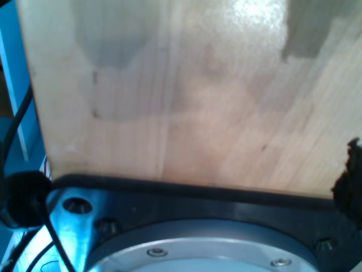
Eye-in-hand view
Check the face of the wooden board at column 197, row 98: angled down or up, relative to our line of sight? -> Down
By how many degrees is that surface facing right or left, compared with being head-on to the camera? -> Right by 2 degrees
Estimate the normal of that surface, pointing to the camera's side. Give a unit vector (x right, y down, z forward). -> (-0.01, 0.67, -0.74)
